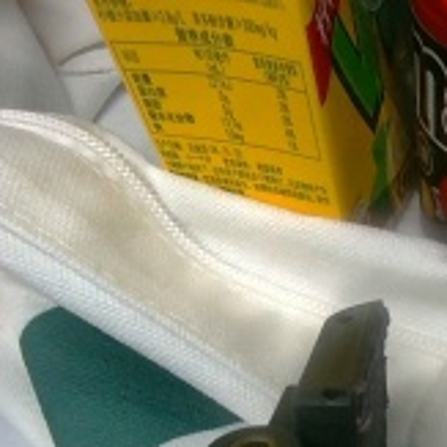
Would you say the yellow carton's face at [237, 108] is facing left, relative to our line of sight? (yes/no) Yes
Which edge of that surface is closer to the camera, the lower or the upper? The upper edge
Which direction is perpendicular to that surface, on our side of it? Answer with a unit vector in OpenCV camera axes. [-0.46, 0.64, -0.62]
